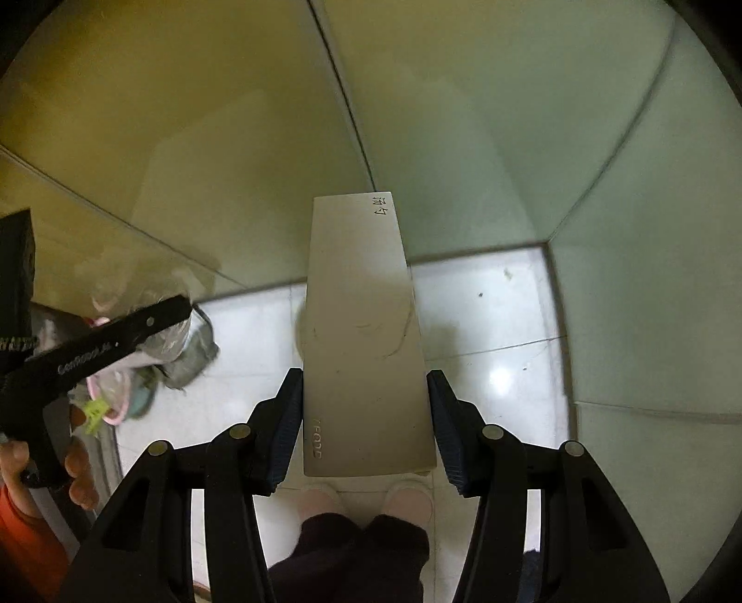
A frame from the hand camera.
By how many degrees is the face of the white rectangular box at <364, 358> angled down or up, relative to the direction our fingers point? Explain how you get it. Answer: Normal (right, down, forward): x=-0.03, y=-0.47, z=-0.88
Fingers: x=-0.03, y=-0.24, z=0.97
Result: 42 degrees up
